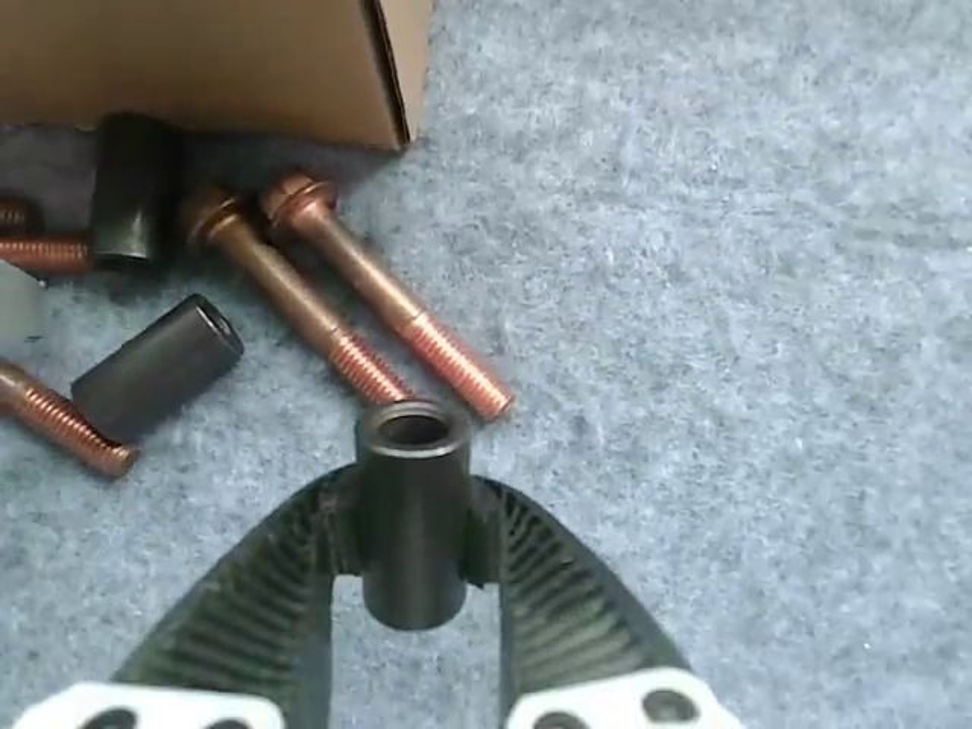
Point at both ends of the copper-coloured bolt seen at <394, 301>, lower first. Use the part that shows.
<503, 412> and <276, 182>

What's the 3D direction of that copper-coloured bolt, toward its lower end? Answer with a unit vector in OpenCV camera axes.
[0.70, 0.71, -0.03]

